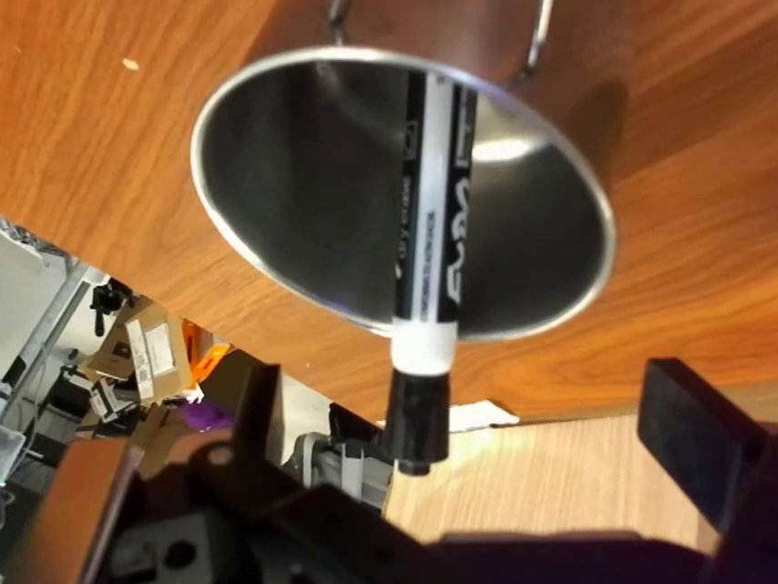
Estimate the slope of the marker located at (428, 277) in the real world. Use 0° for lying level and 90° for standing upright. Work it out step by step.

Ends: upper (441, 73); lower (415, 475)
Axis, lower to upper (right, down, forward): [0.06, -1.00, -0.08]
Up: [-0.29, 0.82, -0.50]
Result: 52°

